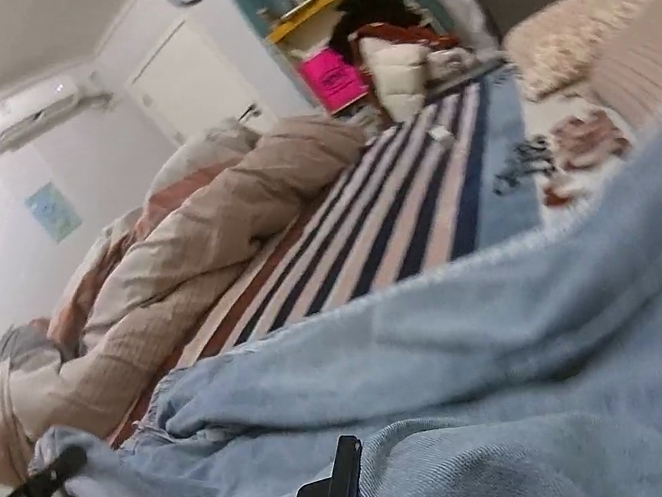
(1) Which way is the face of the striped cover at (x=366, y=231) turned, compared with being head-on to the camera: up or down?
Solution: Up.
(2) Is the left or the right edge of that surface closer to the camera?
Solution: Right.
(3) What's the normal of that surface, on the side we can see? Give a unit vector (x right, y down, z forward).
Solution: x=-0.60, y=-0.74, z=-0.29
